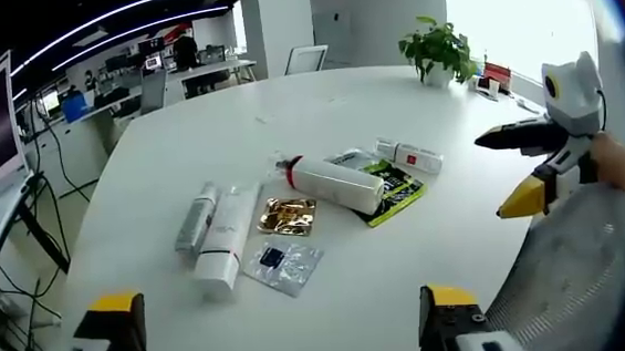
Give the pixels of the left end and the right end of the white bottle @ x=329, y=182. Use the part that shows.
x=277, y=165 and x=381, y=201
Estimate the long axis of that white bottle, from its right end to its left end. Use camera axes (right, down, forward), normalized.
(-0.87, -0.29, 0.41)
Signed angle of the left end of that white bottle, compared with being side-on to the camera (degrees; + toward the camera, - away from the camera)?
-21
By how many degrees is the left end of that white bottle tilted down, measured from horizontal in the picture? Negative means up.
-19
